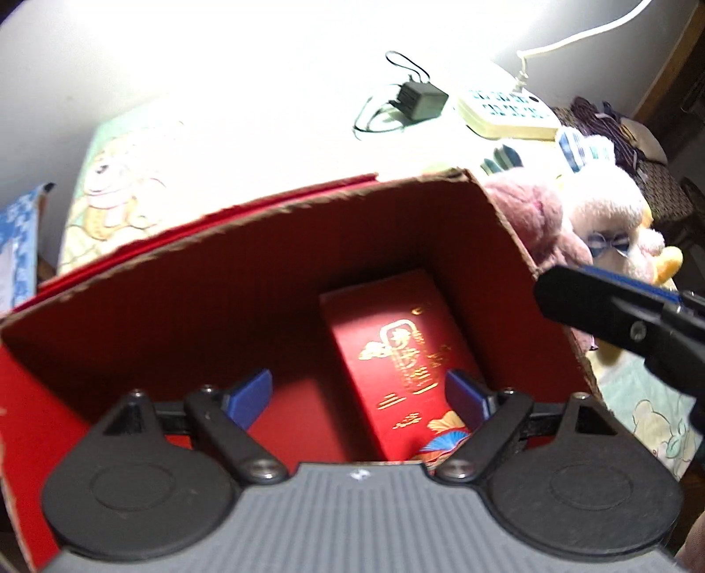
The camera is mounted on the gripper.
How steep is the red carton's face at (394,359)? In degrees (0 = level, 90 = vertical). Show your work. Normal (right, down, forward): [0.09, -0.44, -0.89]
Up: [0.09, -0.44, -0.89]
Result: 0 degrees.
